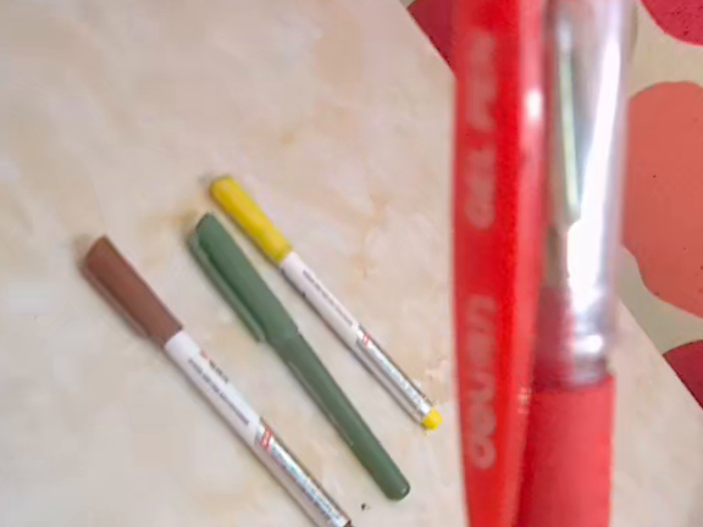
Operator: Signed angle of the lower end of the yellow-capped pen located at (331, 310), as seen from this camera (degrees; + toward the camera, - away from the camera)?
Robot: 0
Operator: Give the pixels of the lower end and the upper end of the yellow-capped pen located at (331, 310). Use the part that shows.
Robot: (436, 427) and (214, 180)
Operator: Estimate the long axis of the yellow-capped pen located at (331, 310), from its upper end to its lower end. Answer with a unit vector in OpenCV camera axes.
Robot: (0.68, 0.73, -0.03)
